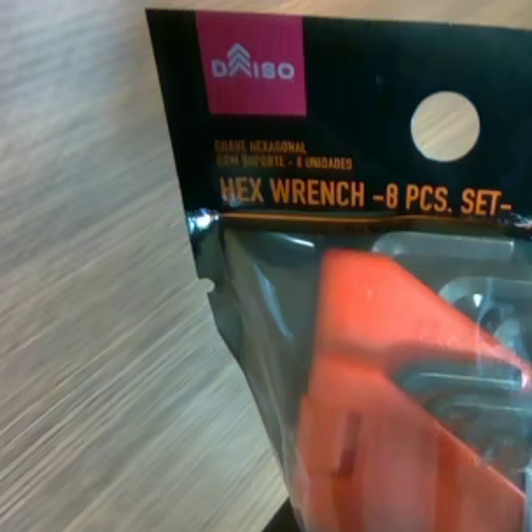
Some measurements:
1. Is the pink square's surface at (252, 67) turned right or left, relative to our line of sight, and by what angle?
Left by 10 degrees.
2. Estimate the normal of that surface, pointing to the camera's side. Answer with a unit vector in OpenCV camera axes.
x=-0.16, y=0.30, z=-0.94
